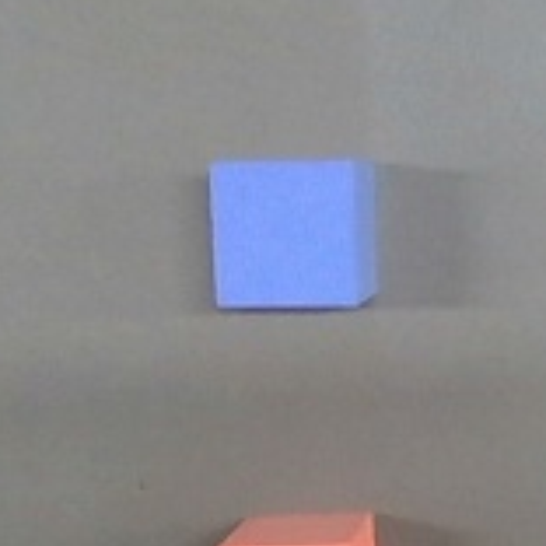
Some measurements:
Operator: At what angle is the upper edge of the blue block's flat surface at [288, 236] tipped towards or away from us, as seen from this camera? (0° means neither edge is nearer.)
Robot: 5° towards.
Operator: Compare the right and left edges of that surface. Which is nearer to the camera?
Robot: Right.
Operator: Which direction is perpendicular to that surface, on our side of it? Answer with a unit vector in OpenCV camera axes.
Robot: [-0.24, 0.11, -0.96]
